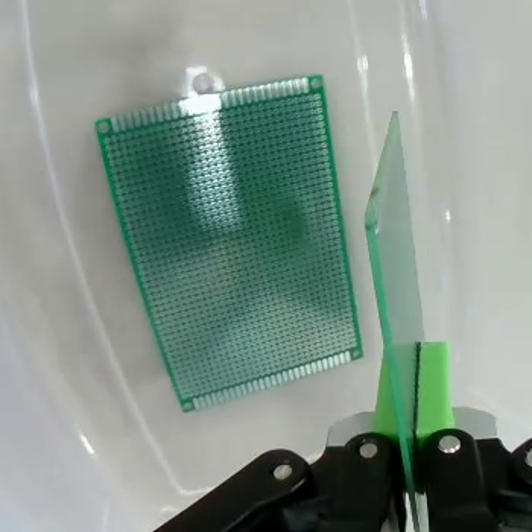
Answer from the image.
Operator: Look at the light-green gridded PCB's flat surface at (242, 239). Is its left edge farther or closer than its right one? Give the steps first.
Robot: Normal (right, down, forward): (0.22, 0.36, -0.91)
Result: Closer
